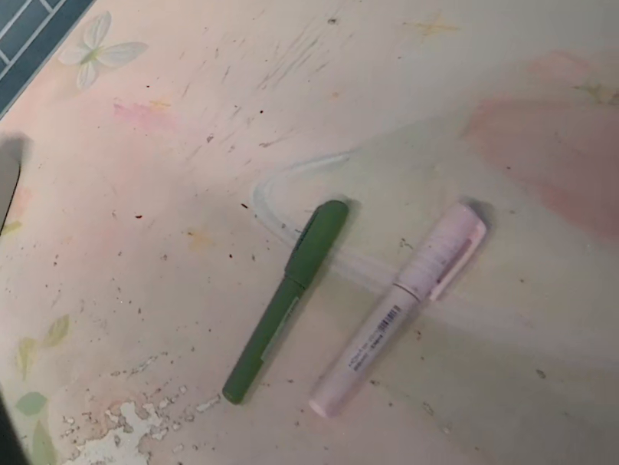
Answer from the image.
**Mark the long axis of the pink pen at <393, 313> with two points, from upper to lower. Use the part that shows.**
<478, 210> and <313, 410>

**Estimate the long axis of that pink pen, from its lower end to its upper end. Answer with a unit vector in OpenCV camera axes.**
(0.60, -0.78, 0.21)

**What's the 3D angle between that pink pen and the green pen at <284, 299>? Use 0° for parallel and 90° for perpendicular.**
9°

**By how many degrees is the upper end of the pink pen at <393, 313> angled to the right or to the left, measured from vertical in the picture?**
to the right by 39°

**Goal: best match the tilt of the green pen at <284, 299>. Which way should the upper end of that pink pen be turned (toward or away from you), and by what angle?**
turn it away from me by 4°

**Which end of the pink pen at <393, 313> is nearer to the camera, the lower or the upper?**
the lower end

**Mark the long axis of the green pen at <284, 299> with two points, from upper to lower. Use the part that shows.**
<339, 199> and <228, 400>

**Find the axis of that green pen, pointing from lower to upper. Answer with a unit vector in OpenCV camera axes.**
(0.47, -0.83, 0.29)

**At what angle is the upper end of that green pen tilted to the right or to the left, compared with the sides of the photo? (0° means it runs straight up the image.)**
to the right by 29°

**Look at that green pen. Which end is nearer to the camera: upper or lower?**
the lower end

